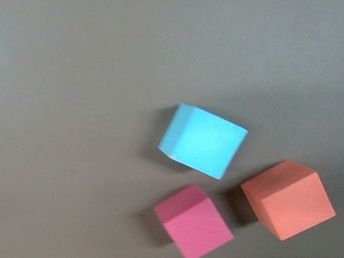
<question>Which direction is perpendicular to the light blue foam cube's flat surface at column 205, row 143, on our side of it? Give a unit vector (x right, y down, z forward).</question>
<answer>(0.21, 0.13, -0.97)</answer>
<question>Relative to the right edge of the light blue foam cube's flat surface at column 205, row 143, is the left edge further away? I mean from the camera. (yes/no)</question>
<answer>no</answer>
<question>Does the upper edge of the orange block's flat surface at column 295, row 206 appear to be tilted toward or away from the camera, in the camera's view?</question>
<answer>toward</answer>
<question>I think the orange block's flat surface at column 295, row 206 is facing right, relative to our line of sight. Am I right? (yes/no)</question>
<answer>yes</answer>
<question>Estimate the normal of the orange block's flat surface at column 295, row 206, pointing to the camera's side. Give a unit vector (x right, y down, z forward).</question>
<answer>(0.22, 0.12, -0.97)</answer>
